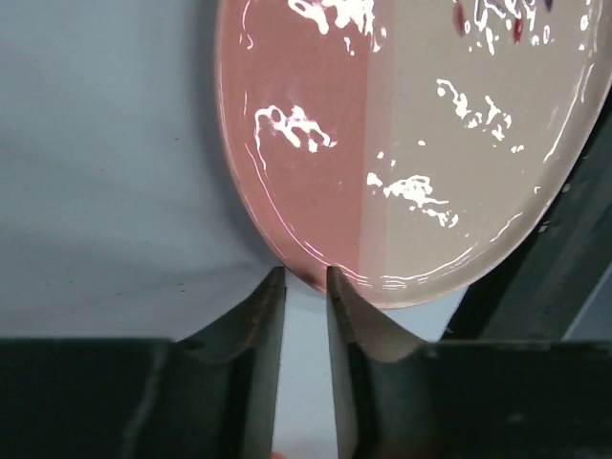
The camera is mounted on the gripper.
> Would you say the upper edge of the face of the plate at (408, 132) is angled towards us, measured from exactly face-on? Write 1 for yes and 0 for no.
1
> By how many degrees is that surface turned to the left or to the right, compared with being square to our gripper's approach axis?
30 degrees right
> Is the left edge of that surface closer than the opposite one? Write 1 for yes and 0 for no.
1
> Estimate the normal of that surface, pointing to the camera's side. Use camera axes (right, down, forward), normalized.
x=0.45, y=0.32, z=-0.83
